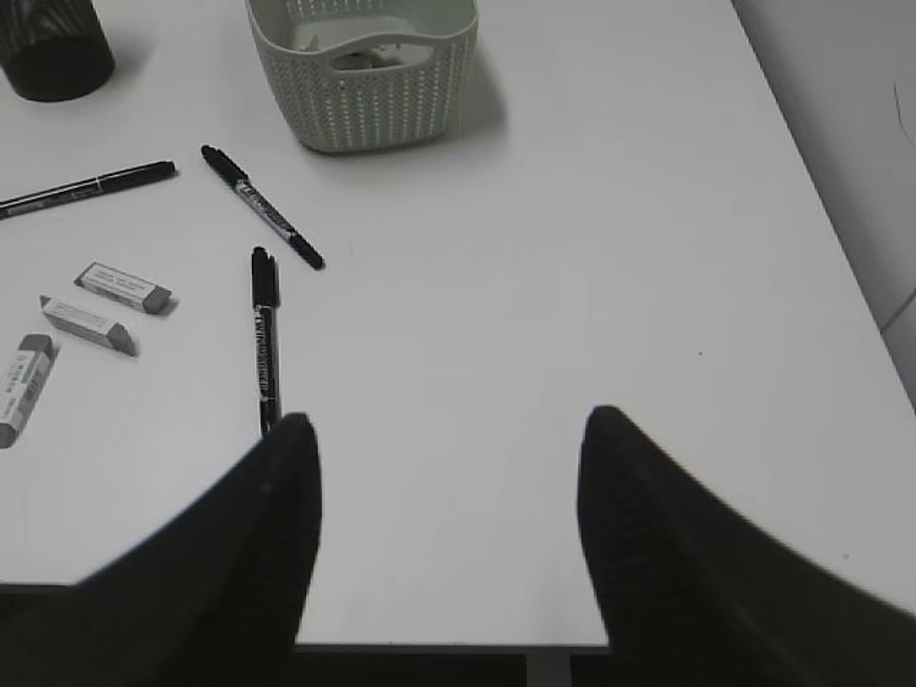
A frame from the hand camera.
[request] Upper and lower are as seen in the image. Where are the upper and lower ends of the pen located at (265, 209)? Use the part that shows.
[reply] (203, 145) and (322, 268)
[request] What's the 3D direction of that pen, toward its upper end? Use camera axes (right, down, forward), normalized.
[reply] x=-0.66, y=-0.64, z=0.41
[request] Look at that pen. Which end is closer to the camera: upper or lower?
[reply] The lower end
